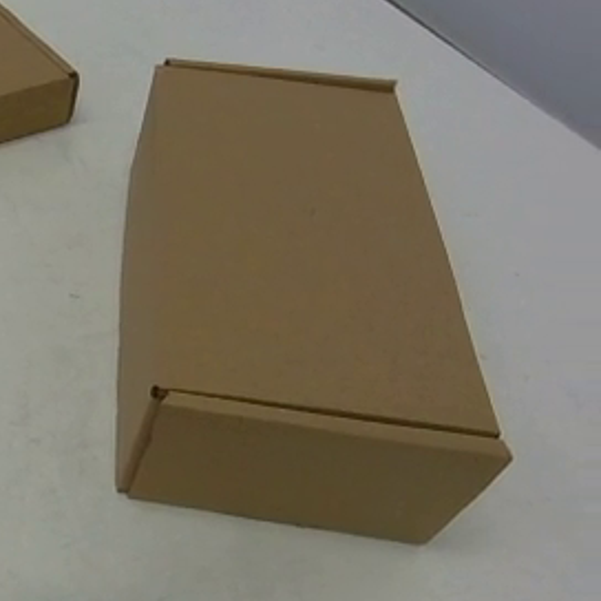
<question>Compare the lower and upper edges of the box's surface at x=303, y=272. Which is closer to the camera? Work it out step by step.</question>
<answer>Normal (right, down, forward): [0.29, -0.71, -0.64]
Result: The lower edge.</answer>
